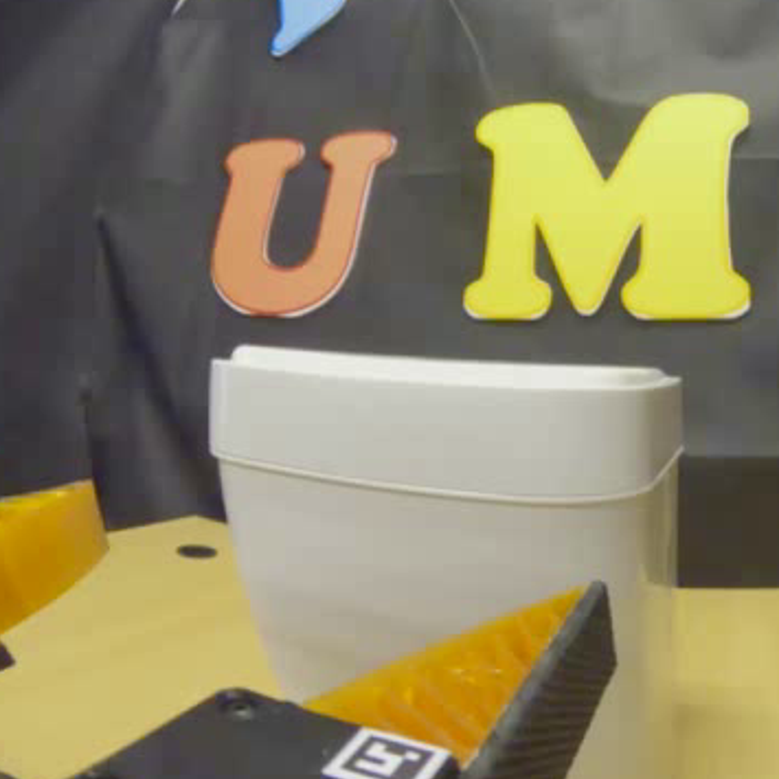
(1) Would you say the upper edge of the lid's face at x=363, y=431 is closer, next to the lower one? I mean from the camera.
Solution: yes
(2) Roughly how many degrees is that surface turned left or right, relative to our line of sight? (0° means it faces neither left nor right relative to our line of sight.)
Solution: 31 degrees left
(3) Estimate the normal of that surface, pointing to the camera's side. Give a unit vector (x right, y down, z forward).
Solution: (-0.47, 0.07, -0.88)
